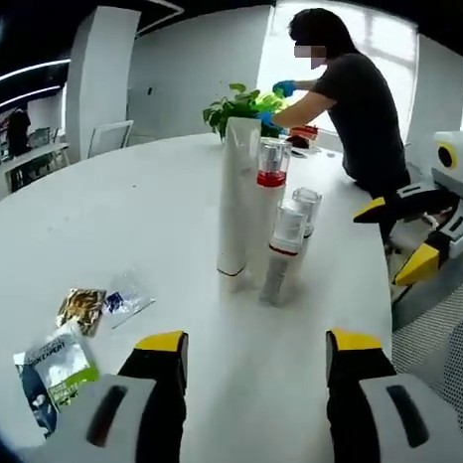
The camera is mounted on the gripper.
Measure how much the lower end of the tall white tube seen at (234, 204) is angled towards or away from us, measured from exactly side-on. 33 degrees away from us.
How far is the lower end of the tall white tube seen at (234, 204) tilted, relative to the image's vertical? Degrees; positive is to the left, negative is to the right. 5
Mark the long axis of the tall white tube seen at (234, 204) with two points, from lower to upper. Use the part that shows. (228, 291) and (243, 118)
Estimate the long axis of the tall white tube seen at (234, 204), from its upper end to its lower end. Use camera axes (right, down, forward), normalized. [-0.06, 0.82, 0.57]
